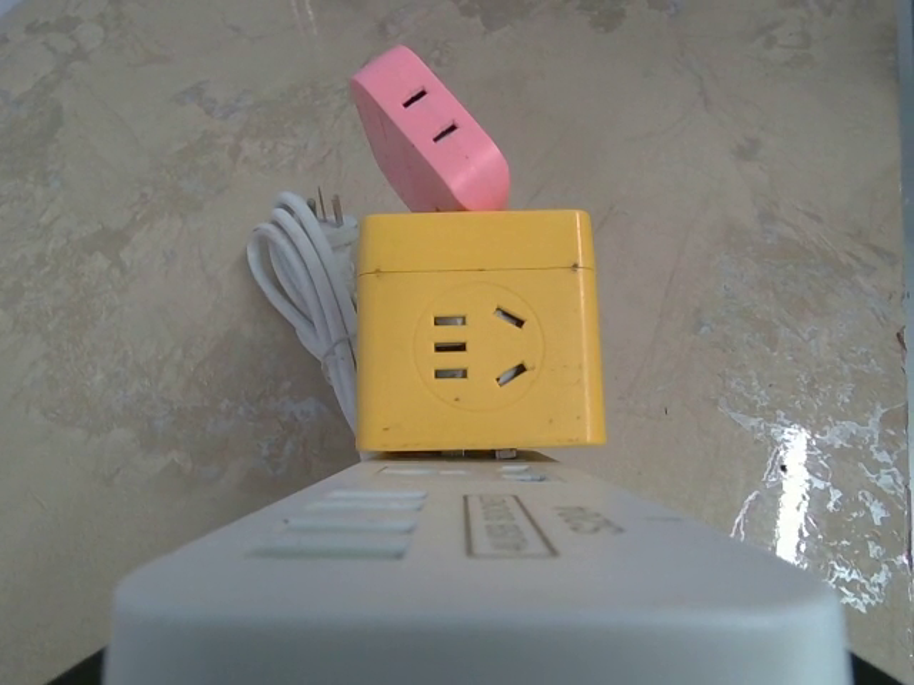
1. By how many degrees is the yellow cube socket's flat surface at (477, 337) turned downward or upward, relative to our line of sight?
upward by 11°
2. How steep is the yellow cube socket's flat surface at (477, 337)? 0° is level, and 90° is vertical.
20°
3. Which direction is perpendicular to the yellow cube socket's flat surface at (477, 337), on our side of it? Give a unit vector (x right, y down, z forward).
[-0.01, -0.18, -0.98]
